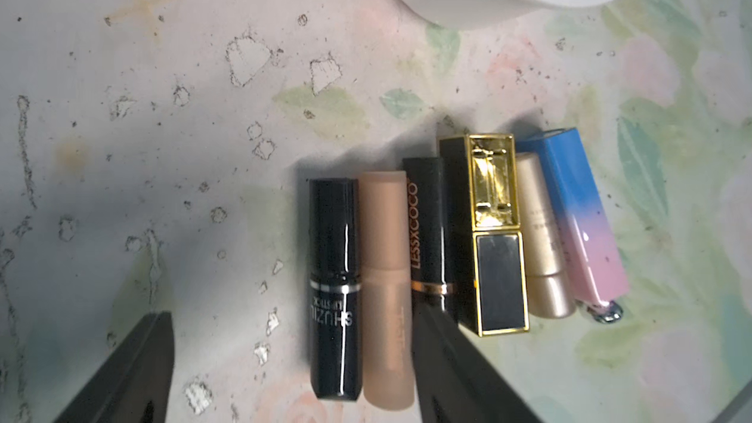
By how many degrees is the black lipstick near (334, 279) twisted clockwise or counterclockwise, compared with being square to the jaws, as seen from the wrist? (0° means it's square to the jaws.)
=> 2° CW
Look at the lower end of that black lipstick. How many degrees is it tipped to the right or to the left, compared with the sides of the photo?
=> 1° left
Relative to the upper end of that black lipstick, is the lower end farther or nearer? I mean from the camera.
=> farther
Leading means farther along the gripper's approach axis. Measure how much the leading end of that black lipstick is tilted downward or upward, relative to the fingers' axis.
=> 55° up
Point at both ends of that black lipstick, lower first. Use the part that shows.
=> (332, 399) and (335, 178)
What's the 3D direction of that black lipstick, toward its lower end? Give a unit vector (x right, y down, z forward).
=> x=-0.03, y=0.99, z=0.12
